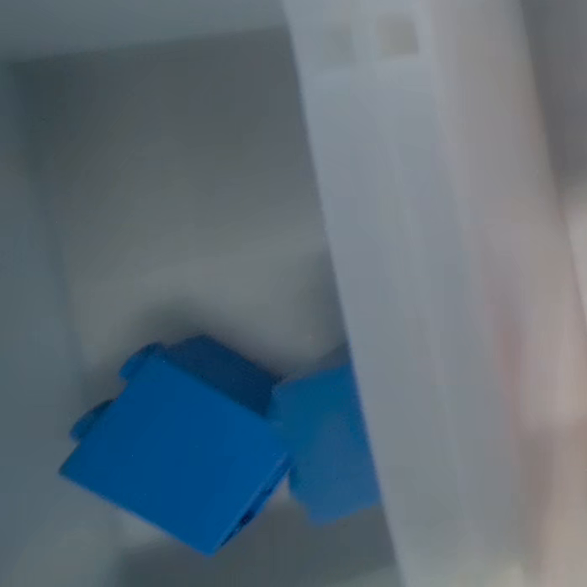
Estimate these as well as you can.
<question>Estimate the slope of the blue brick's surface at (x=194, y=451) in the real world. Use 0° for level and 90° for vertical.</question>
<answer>2°</answer>
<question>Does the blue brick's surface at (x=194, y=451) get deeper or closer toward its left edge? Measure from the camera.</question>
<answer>deeper</answer>
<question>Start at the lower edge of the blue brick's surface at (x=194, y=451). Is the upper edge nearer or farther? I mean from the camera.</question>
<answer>nearer</answer>
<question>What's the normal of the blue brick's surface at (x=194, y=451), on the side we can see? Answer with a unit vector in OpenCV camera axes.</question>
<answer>x=-0.49, y=0.23, z=-0.84</answer>
